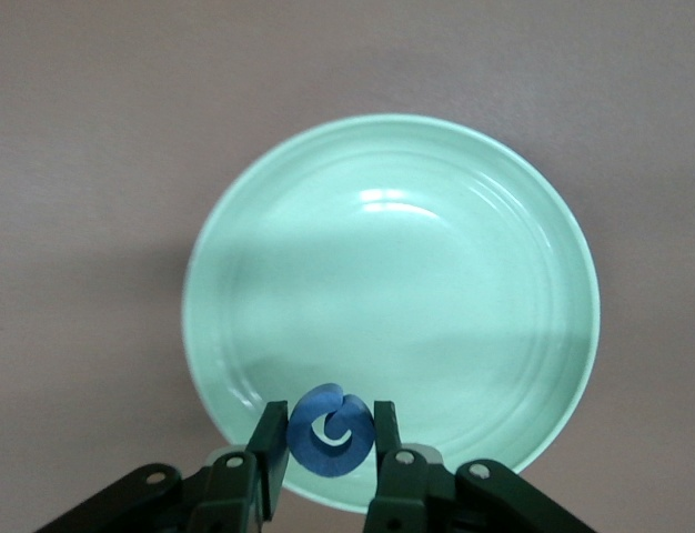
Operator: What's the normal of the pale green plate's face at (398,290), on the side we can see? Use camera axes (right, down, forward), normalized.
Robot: (-0.07, 0.16, -0.98)
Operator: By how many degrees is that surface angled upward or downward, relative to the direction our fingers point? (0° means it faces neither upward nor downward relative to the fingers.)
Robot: 3° down
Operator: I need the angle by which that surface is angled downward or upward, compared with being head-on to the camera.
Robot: 12° down
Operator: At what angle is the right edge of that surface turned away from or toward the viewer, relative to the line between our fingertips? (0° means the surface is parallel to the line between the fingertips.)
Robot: 3° toward
